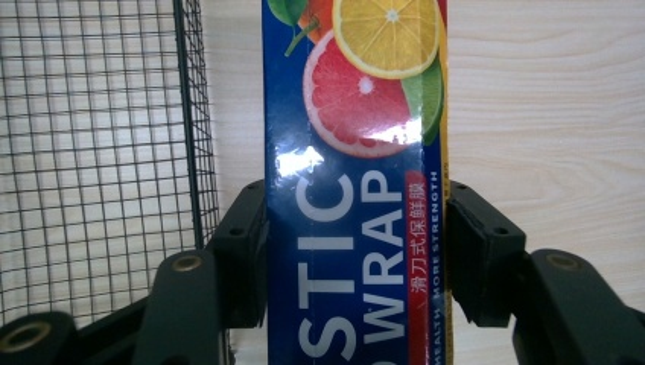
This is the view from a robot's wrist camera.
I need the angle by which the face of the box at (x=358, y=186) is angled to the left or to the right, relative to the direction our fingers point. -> Left by 3 degrees
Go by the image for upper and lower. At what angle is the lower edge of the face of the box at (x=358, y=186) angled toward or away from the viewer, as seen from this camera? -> Toward by 2 degrees
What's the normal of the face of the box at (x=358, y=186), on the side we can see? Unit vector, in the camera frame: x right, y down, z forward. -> x=-0.05, y=-0.04, z=-1.00
